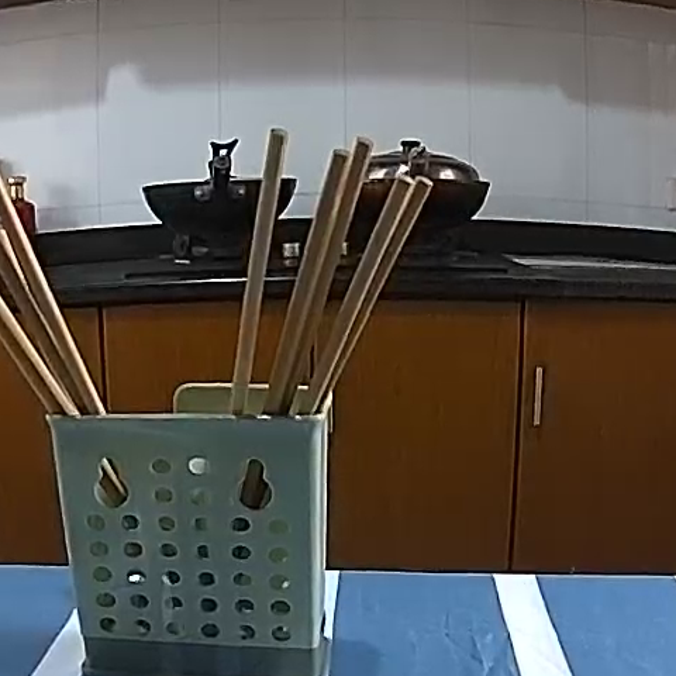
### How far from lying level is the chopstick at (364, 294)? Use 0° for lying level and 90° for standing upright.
60 degrees.

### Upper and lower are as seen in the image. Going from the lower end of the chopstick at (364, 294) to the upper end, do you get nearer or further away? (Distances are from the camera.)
Nearer.

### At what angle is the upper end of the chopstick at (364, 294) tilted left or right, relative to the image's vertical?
23 degrees right.

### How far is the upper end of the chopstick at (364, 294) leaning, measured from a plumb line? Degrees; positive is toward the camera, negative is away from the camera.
23

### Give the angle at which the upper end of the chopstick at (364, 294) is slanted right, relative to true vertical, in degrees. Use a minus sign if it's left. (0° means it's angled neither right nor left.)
22

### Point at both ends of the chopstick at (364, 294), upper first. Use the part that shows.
(417, 175) and (313, 415)

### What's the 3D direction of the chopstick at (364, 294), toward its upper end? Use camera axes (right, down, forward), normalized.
x=0.34, y=-0.81, z=-0.48

